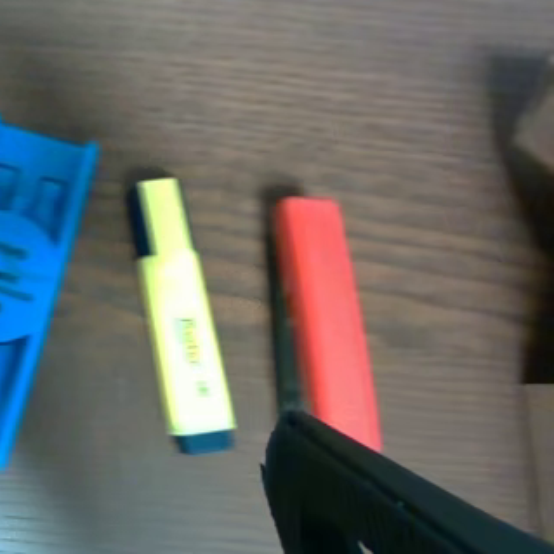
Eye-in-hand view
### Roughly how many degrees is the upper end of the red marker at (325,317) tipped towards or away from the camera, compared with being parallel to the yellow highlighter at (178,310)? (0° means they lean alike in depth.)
Away by 13 degrees.

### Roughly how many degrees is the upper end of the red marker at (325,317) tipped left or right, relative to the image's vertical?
Left by 11 degrees.

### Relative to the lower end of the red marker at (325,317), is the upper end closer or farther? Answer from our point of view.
Farther.

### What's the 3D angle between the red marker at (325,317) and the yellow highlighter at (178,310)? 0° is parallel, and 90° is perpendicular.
13 degrees.

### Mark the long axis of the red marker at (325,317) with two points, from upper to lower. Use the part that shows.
(302,195) and (350,449)

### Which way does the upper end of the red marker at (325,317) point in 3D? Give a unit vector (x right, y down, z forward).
(-0.13, -0.95, 0.29)

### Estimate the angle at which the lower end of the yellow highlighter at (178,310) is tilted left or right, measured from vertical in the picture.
Right by 11 degrees.

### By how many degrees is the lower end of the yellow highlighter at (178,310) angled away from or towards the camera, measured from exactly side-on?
Towards by 3 degrees.

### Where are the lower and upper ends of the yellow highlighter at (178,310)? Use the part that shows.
(205,452) and (152,179)

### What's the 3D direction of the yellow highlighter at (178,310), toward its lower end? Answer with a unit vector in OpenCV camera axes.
(0.20, 0.98, -0.07)

